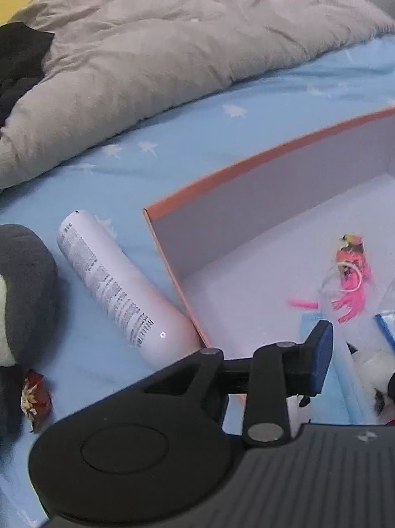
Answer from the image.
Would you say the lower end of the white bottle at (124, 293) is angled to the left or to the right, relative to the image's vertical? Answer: Right
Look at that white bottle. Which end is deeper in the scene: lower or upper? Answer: Upper
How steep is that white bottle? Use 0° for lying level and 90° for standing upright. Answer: 0°
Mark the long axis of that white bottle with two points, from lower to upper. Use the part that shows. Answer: (190, 365) and (68, 214)
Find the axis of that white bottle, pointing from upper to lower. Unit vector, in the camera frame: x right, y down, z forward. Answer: (0.66, 0.60, -0.45)
